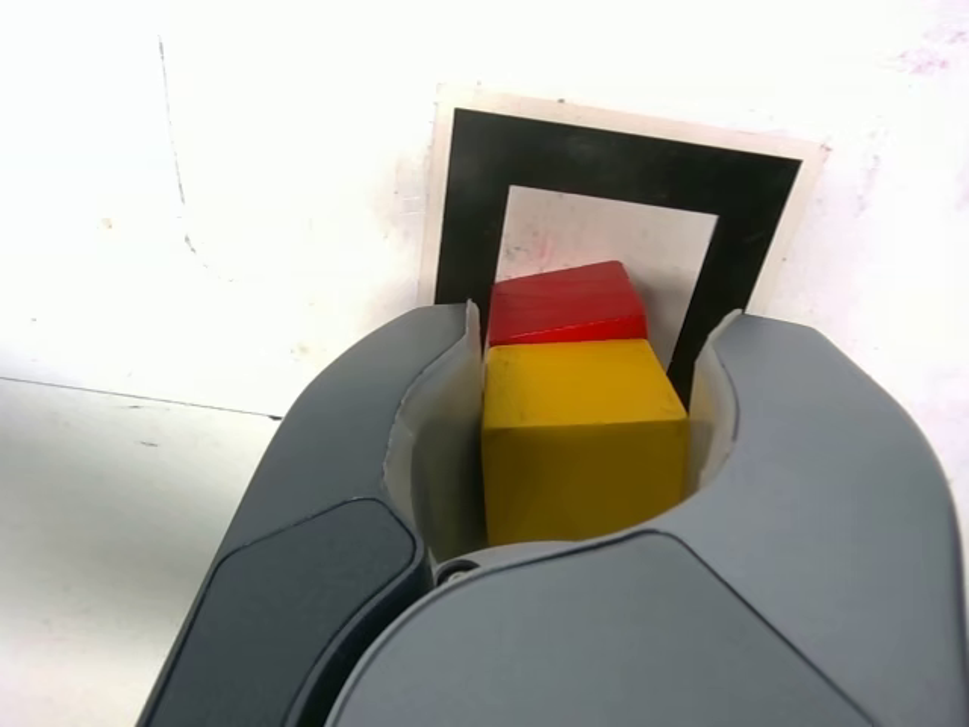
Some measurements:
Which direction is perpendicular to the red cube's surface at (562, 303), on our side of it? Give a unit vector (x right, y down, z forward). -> x=-0.18, y=-0.87, z=-0.46
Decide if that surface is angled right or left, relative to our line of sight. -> left
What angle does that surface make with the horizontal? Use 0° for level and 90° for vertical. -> 89°
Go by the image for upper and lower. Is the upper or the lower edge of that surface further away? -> upper
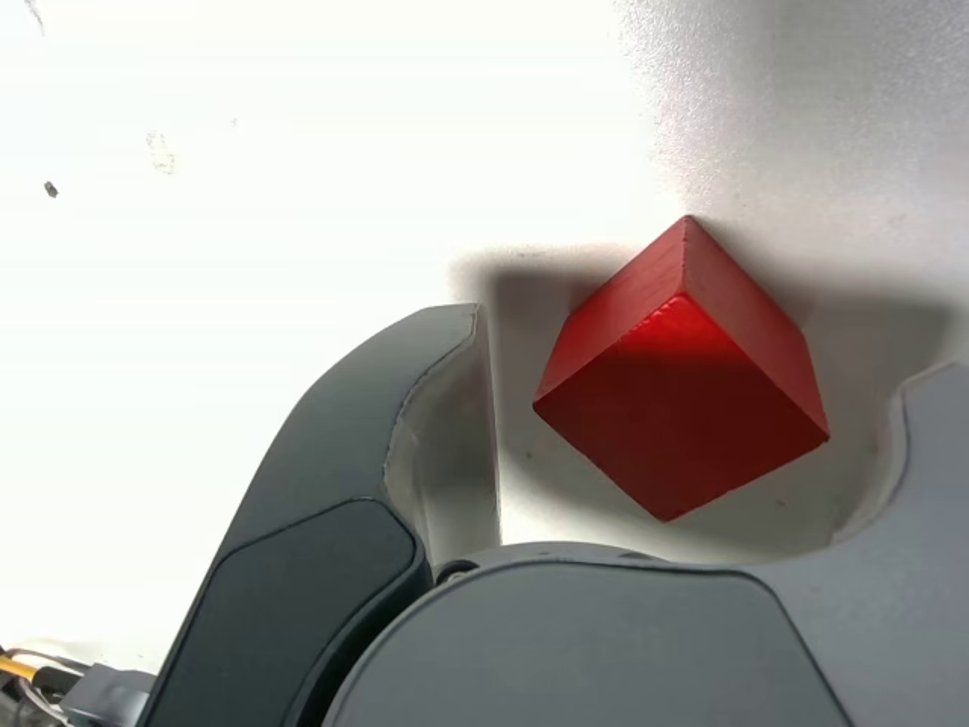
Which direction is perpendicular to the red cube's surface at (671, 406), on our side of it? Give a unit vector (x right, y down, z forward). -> x=-0.29, y=0.50, z=-0.82
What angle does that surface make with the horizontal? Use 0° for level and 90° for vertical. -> 1°
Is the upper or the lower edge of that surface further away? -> lower
